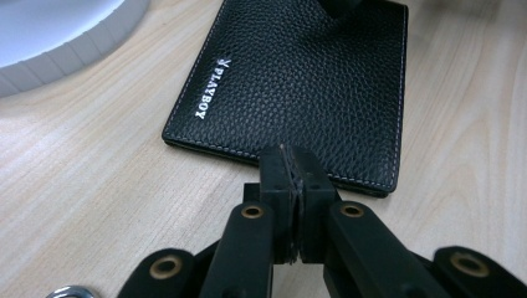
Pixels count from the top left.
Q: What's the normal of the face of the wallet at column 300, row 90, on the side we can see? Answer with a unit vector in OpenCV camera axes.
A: (0.04, -0.40, -0.91)
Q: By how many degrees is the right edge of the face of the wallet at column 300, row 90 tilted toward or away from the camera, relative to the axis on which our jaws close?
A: 2 deg away
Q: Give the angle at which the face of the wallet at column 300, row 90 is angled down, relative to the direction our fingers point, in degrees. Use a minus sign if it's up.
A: -41
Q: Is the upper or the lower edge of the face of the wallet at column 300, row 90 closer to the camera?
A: lower
